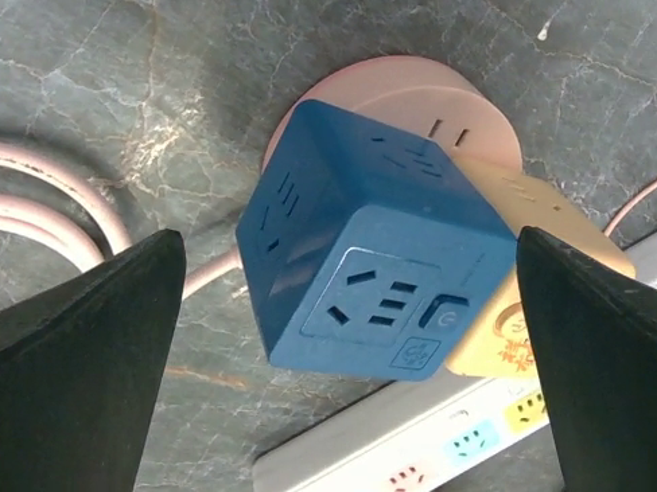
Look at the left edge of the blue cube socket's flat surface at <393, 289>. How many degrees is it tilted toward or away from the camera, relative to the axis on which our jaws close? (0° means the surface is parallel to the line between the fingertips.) Toward the camera by 18 degrees.
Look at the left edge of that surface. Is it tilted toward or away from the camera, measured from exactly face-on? Toward the camera.
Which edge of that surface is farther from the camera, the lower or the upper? The lower edge.
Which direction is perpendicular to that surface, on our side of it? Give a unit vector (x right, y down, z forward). (0.27, 0.61, -0.74)
